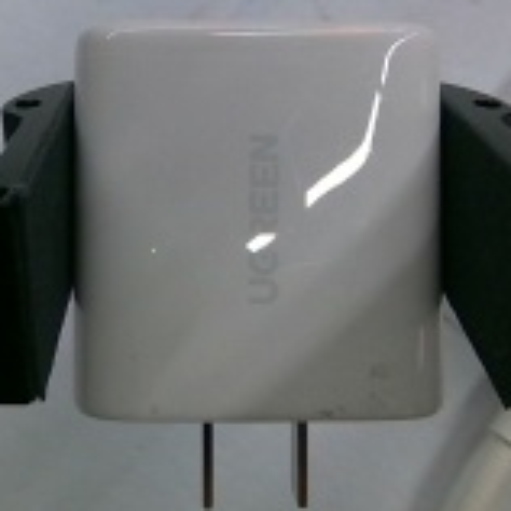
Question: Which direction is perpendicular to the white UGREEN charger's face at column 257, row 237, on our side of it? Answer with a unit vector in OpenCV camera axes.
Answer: (0.10, 0.12, -0.99)

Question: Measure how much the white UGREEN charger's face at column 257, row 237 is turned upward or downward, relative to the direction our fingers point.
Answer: 21 degrees up.

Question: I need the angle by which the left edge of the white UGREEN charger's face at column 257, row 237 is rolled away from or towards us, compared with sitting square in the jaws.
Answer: 0 degrees.

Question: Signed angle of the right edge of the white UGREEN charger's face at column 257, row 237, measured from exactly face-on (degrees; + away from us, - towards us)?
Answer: 6

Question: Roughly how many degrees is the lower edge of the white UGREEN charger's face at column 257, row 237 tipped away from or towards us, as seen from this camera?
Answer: 5 degrees away.

